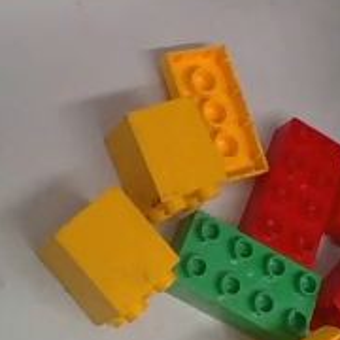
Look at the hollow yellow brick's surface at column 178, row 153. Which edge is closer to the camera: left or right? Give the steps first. Normal (right, down, forward): x=0.36, y=-0.30, z=-0.89
Result: The left edge.
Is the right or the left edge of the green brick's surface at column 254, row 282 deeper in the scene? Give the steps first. Normal (right, down, forward): x=0.32, y=-0.25, z=-0.91
Result: The right edge.
